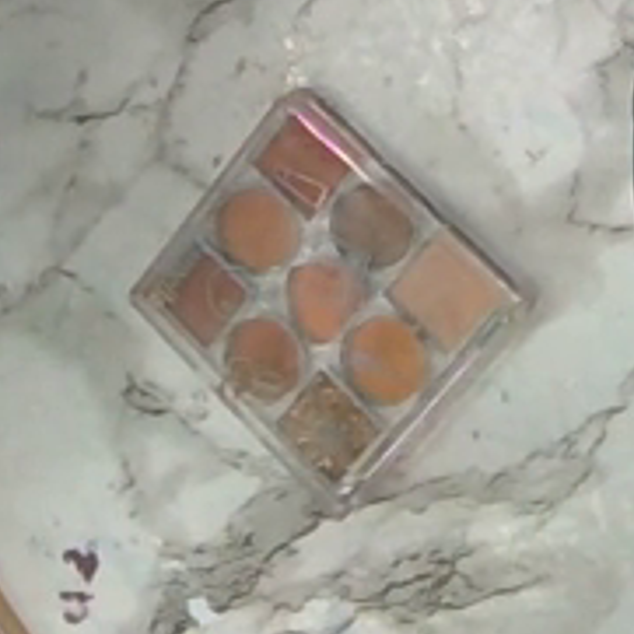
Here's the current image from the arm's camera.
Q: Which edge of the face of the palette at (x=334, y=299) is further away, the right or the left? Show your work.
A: Normal (right, down, forward): (-0.42, 0.25, -0.87)
Result: Left.
